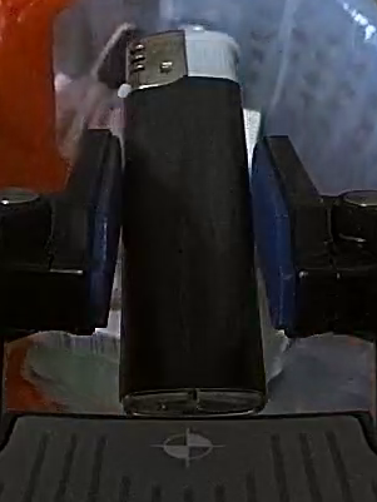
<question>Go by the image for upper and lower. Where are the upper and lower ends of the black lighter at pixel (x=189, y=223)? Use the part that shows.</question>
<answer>(x=182, y=28) and (x=195, y=415)</answer>
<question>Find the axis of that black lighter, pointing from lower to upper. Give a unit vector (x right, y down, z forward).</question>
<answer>[-0.03, -0.83, 0.56]</answer>
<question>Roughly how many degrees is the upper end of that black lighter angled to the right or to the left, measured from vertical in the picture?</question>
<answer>2 deg to the left.</answer>
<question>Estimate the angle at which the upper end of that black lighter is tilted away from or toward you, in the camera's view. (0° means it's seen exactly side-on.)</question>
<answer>37 deg away from me.</answer>
